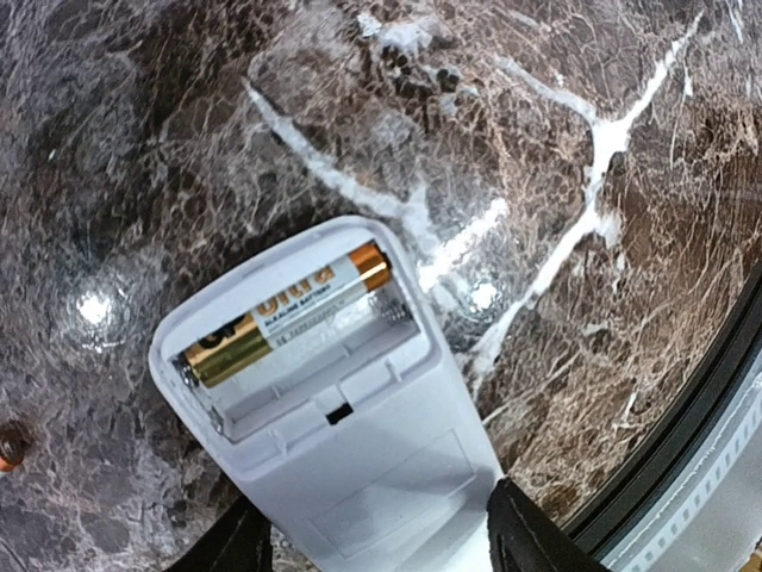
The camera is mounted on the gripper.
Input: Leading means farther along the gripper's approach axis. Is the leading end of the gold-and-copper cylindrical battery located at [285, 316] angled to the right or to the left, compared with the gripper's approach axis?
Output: right
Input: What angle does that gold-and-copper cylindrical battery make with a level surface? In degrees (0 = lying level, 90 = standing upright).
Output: 0 deg
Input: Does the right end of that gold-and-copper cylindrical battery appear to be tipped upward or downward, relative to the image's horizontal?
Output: up
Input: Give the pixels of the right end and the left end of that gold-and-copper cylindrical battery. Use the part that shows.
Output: [386, 256] and [185, 377]
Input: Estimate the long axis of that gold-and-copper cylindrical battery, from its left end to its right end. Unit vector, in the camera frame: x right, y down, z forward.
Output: [0.85, -0.51, 0.13]
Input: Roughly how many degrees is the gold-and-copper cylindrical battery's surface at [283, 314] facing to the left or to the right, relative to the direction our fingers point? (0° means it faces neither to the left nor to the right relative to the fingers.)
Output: 13 deg right
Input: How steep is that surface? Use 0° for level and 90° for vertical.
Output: 5 deg
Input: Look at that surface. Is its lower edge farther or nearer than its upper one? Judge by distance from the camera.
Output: farther
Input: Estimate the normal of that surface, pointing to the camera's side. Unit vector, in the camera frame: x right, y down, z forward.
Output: [0.23, 0.12, -0.97]
